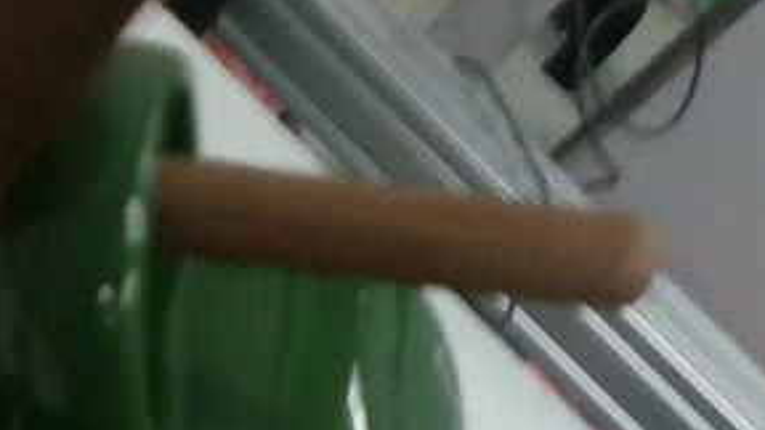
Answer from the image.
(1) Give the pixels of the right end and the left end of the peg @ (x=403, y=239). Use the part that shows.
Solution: (x=661, y=268) and (x=157, y=211)
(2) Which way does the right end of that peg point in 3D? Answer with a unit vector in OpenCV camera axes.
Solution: [0.98, 0.12, -0.14]
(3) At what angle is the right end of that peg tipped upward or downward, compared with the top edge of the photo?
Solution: 6 degrees down
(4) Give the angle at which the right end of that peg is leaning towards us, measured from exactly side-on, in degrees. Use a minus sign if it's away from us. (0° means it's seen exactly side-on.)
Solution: 7
